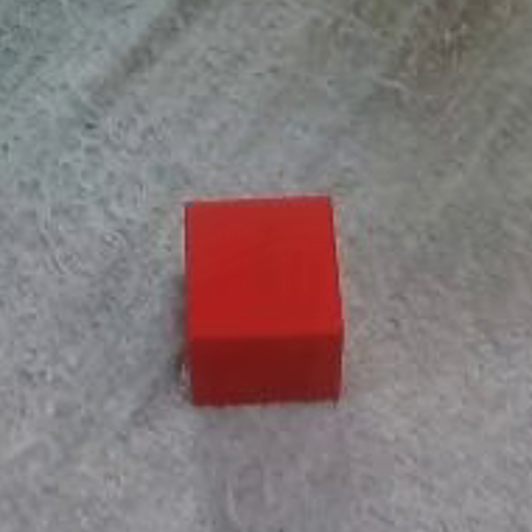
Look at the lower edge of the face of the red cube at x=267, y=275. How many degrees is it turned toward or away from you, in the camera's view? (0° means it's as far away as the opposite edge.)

toward by 28 deg

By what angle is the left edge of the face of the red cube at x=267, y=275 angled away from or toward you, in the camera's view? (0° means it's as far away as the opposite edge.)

away by 2 deg

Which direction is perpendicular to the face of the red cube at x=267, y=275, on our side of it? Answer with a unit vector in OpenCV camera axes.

[-0.03, -0.48, -0.88]

